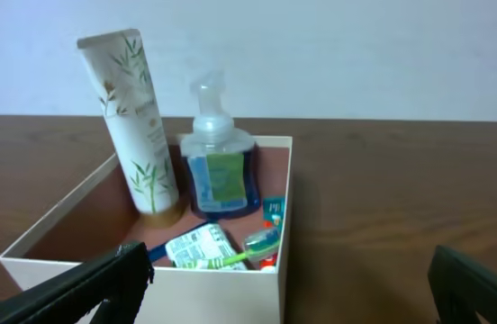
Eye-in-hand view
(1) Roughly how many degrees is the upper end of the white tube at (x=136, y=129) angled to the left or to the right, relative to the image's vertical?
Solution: 15 deg left.
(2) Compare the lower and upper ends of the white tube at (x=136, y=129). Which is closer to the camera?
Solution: Upper.
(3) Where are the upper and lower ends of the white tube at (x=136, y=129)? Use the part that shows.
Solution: (x=110, y=31) and (x=159, y=217)
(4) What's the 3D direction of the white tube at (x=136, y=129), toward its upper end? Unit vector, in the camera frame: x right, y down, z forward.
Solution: [-0.10, -0.90, -0.42]
